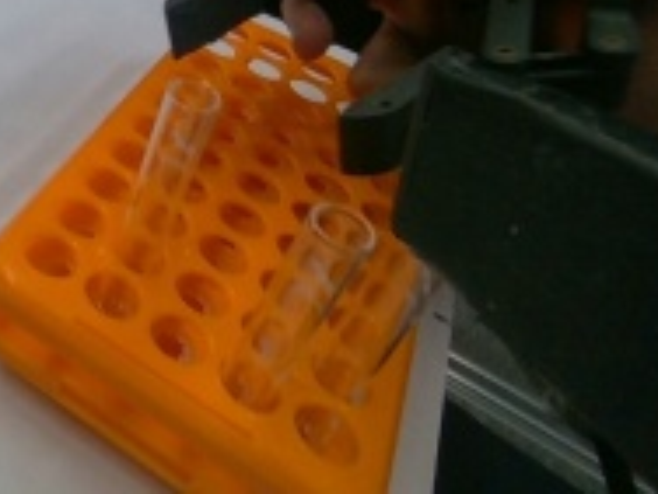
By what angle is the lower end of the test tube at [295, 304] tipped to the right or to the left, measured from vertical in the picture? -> 30° left
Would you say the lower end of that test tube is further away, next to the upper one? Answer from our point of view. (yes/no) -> yes
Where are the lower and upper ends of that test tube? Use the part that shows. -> [239, 402] and [350, 207]
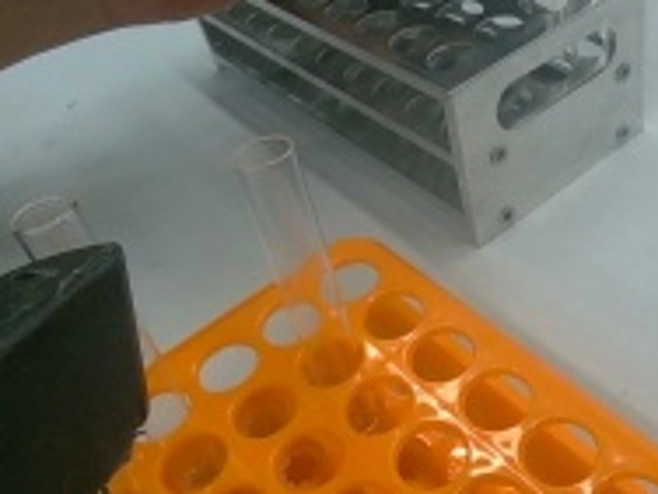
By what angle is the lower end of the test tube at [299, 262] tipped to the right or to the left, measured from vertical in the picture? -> 16° right
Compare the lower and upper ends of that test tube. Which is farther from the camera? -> lower
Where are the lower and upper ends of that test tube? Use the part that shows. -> [335, 384] and [262, 136]
